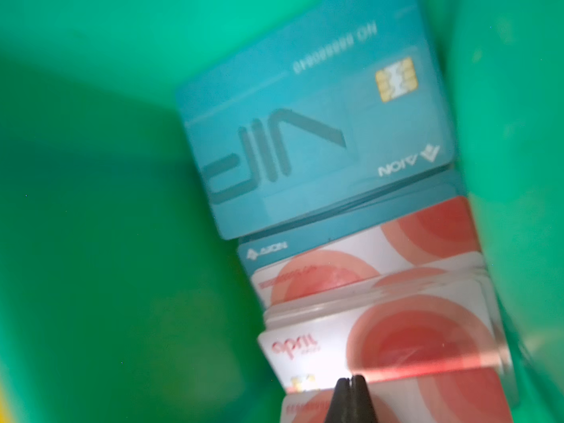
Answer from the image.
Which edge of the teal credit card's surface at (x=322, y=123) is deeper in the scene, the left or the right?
Left.
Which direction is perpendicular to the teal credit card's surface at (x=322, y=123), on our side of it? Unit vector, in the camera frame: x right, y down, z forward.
x=-0.45, y=0.10, z=-0.89
